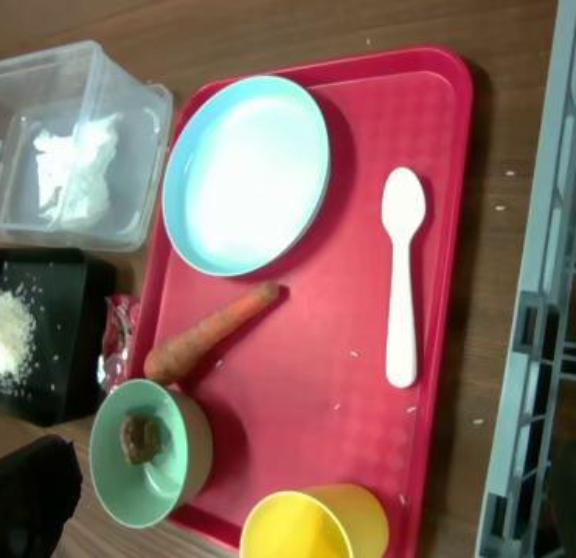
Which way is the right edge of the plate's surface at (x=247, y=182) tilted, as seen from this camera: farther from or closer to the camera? closer
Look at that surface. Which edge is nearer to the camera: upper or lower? lower
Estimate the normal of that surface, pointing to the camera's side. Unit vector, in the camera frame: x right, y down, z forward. x=-0.54, y=-0.17, z=-0.83
